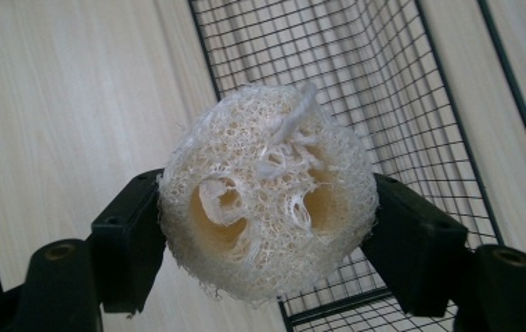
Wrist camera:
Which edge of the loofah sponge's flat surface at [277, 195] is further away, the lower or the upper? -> Lower
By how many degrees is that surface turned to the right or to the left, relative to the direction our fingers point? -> Right by 1 degree
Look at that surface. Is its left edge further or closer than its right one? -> Closer
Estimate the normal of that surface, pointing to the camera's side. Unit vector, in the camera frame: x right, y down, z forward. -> (0.13, 0.17, -0.98)
